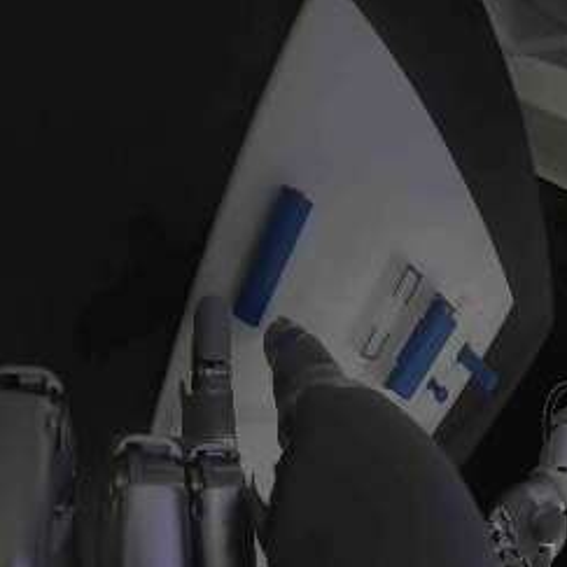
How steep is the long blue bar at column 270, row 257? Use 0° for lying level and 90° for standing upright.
1 degree
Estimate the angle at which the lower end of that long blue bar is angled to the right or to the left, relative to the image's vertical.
left by 24 degrees
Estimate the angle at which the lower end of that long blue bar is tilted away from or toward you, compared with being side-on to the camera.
away by 6 degrees
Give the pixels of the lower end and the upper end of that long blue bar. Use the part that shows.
column 242, row 321 and column 299, row 191
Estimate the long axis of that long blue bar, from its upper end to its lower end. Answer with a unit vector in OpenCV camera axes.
[-0.49, 0.86, 0.15]
